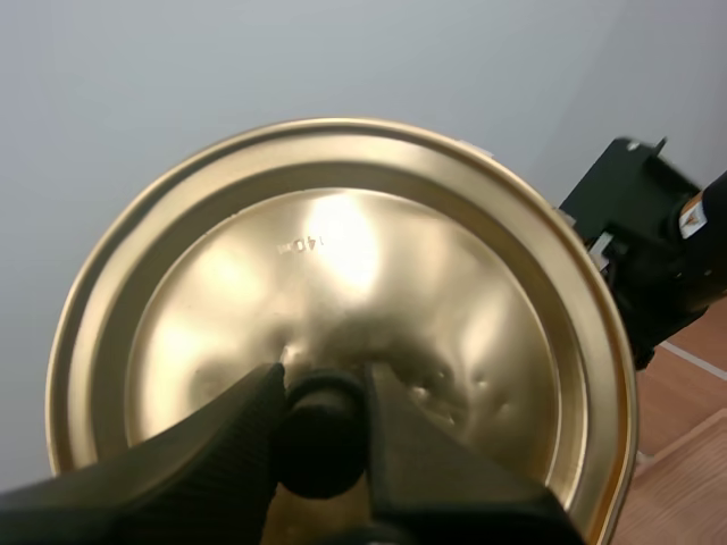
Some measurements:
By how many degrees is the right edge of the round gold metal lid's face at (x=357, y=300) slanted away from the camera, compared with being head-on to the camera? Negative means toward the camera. -4
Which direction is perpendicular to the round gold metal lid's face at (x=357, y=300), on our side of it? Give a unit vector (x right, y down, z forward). (-0.05, -0.01, -1.00)
